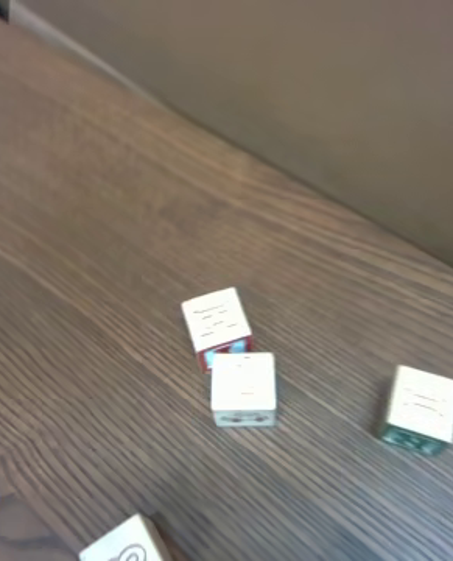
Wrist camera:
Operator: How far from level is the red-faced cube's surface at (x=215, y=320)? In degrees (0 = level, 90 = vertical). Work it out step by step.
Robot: Normal (right, down, forward): [-0.07, -0.52, -0.85]
Up: [-0.07, -0.53, -0.85]
Result: 0°
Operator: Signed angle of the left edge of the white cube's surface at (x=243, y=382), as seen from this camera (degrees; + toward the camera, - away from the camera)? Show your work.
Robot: Normal (right, down, forward): [-0.05, -0.50, -0.87]
Result: -1
